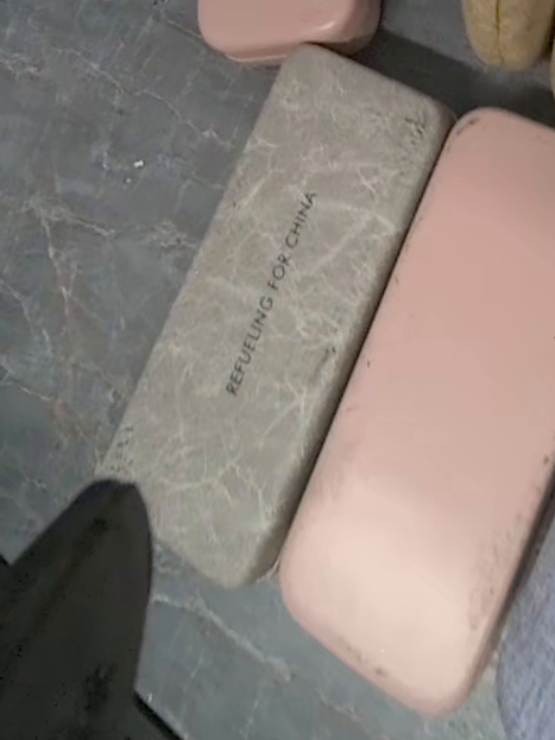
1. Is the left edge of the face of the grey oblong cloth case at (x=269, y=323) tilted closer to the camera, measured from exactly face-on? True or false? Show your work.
Normal (right, down, forward): (-0.45, 0.07, -0.89)
Result: False
